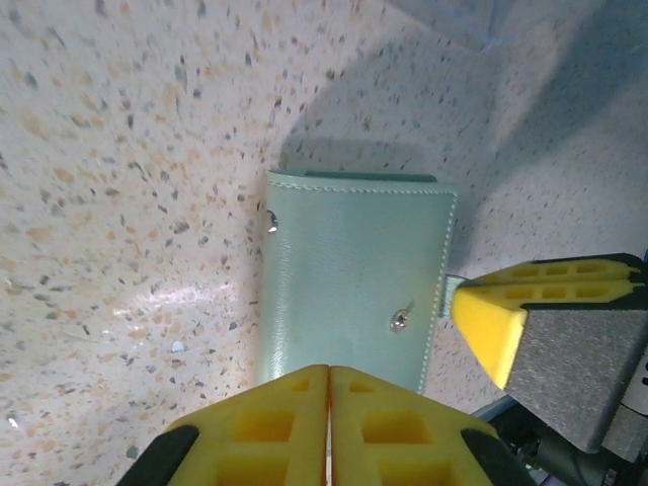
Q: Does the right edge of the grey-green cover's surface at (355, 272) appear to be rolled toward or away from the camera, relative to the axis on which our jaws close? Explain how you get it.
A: Normal (right, down, forward): [0.53, 0.27, -0.81]
Line between the fingertips: [1.00, 0.00, -0.02]
Result: away
